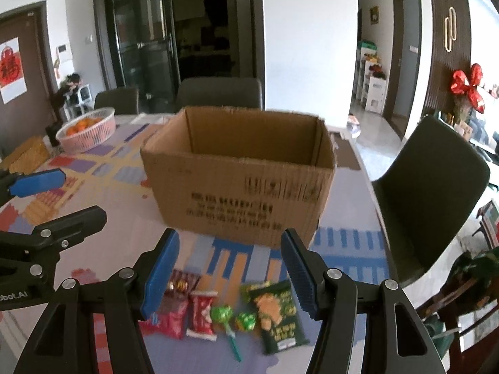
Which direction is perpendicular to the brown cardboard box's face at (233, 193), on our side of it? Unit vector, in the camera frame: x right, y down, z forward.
[-0.20, 0.66, -0.72]
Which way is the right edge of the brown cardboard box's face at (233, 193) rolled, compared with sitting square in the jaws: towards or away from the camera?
Towards.
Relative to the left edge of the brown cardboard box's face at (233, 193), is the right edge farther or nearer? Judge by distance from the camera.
Nearer.
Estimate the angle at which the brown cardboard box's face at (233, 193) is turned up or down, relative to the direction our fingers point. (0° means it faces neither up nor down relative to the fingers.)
Down by 25°.
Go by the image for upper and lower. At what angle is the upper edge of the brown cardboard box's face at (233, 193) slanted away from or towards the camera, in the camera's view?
Towards by 45°.
